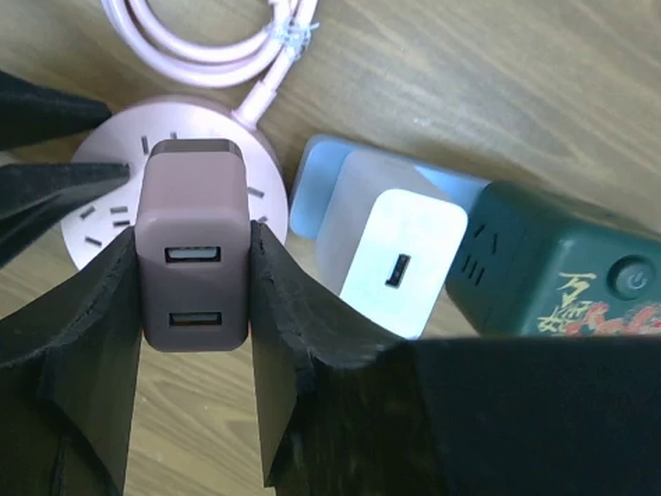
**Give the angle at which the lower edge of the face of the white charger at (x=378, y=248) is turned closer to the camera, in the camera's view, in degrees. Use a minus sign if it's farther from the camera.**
-23

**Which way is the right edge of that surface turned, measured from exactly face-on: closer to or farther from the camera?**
Farther.

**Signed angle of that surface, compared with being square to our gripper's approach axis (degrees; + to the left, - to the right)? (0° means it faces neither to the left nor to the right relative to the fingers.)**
2

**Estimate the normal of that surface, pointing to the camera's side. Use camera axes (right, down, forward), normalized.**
[0.16, 0.38, -0.91]

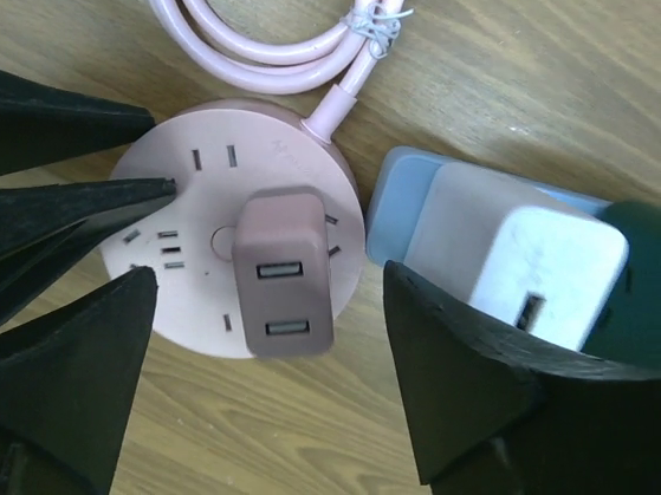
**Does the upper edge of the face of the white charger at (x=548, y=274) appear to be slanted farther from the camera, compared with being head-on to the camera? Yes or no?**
No.

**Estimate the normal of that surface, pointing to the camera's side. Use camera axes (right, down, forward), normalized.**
[0.04, 0.40, -0.91]

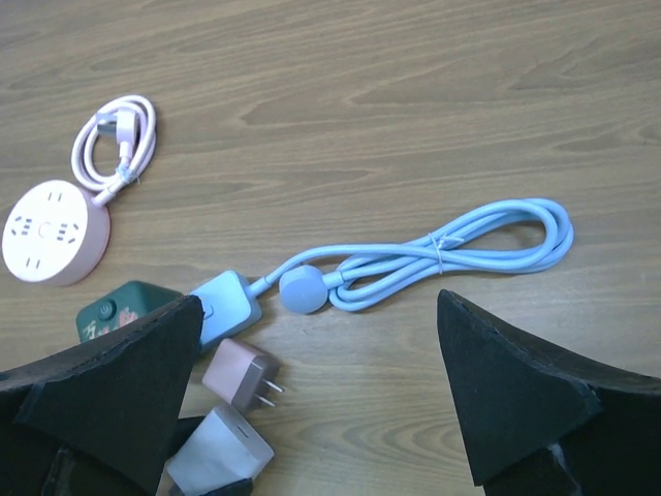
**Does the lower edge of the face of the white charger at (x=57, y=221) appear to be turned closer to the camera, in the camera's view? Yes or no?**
Yes.

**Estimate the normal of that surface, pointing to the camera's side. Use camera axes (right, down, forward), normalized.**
[-0.25, -0.23, -0.94]

